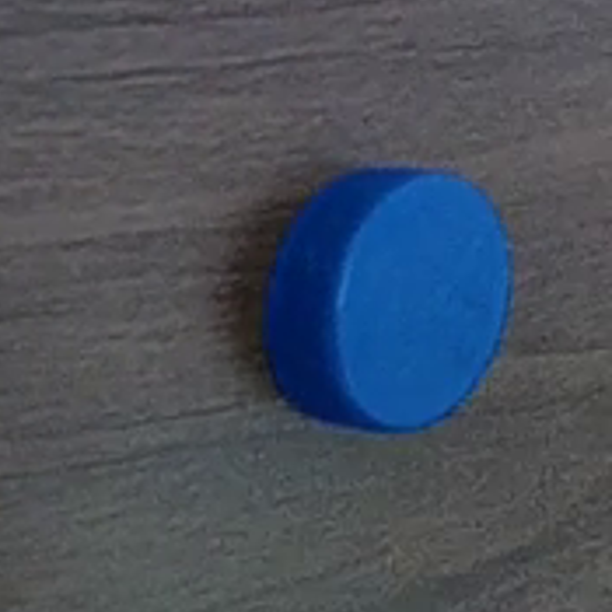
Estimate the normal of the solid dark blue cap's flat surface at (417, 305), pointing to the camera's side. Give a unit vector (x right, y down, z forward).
x=0.56, y=0.10, z=-0.83

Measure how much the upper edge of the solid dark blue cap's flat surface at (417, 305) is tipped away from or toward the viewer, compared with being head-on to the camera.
Toward by 7°.

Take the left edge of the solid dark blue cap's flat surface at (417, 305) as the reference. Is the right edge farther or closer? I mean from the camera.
Farther.

